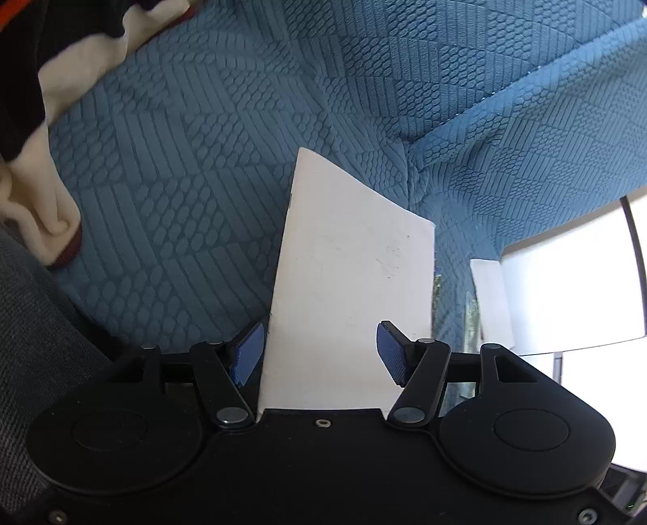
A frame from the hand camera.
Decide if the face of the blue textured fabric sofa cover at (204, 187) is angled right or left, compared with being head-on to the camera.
right
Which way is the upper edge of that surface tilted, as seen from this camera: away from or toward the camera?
away
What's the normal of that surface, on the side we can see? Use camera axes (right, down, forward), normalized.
x=0.60, y=-0.19, z=-0.77
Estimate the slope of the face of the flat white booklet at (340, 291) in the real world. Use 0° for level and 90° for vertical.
0°
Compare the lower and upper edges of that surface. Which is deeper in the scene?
upper
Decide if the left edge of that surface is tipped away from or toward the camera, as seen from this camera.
toward
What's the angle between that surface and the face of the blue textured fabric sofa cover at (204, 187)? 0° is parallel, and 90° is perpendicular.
0°
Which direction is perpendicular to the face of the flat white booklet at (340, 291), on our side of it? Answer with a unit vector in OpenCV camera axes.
x=0.60, y=-0.19, z=-0.77
